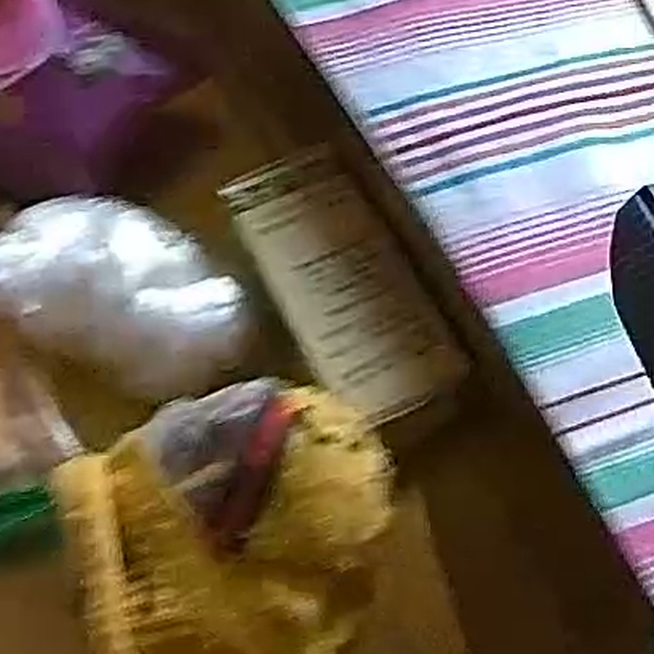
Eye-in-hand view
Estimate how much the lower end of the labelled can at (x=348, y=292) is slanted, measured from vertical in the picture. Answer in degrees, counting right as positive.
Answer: 32
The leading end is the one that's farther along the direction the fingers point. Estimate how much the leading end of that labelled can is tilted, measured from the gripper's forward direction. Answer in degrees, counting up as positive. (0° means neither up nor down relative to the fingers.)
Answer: 24
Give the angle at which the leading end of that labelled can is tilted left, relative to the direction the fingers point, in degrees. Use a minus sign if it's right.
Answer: 28
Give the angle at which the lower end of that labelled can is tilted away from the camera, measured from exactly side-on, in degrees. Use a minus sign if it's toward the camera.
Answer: -24
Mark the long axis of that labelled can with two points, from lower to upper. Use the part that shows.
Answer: (x=431, y=423) and (x=266, y=158)
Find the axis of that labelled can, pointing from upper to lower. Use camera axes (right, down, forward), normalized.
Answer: x=0.46, y=0.80, z=-0.39
